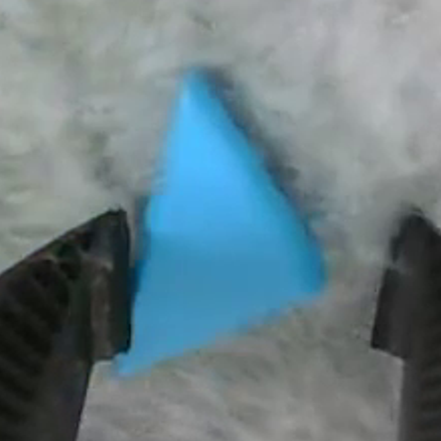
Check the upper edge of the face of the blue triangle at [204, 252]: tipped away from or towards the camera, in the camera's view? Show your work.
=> Normal (right, down, forward): x=-0.10, y=0.56, z=-0.83
Result: Towards the camera.
